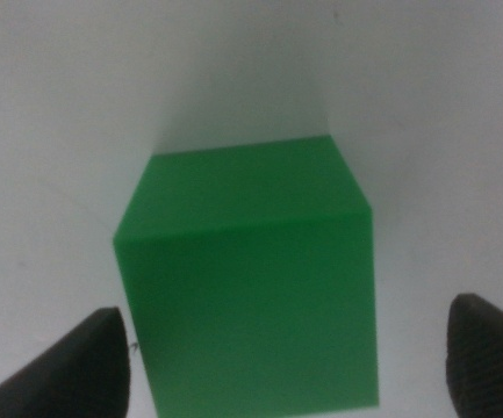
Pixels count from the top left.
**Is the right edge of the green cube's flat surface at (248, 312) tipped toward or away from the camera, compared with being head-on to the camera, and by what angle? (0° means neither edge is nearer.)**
6 degrees away.

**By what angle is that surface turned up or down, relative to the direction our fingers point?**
1 degree up.

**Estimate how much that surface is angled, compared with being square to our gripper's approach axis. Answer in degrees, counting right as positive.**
7

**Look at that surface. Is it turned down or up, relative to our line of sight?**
Down.

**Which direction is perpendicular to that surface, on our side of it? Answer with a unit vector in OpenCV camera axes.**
(0.09, 0.33, -0.94)

